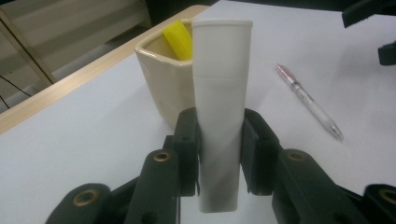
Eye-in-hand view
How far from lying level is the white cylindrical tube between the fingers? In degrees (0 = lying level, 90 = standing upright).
61°
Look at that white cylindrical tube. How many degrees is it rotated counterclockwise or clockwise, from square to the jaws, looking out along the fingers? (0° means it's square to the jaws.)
counterclockwise by 2°
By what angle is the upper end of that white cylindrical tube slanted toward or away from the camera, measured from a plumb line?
away by 29°
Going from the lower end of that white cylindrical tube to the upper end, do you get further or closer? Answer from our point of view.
closer
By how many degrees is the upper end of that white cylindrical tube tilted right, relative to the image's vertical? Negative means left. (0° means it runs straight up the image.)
0
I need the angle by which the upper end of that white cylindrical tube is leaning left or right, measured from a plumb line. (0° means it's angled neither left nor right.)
right by 4°
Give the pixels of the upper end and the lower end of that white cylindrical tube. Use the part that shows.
(220, 19) and (220, 213)
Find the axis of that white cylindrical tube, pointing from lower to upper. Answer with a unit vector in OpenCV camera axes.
(-0.03, -0.96, -0.30)
